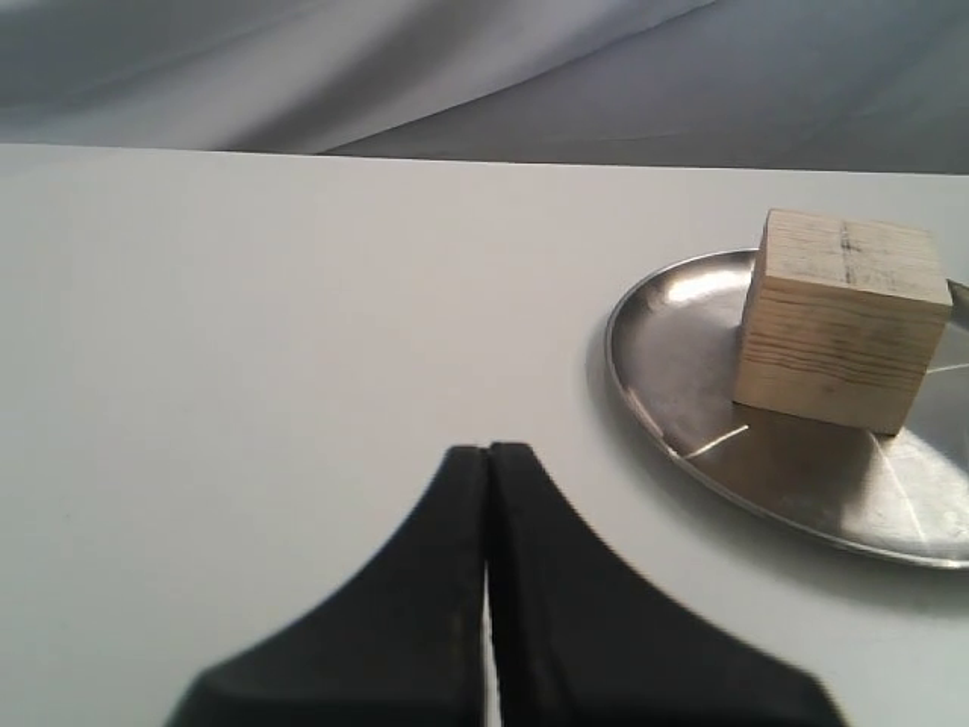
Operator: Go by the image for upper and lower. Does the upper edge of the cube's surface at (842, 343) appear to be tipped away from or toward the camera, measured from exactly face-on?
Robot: toward the camera
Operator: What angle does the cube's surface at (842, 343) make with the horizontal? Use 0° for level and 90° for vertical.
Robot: 88°
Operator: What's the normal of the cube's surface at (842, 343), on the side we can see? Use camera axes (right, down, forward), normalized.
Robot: x=-0.32, y=0.55, z=-0.77
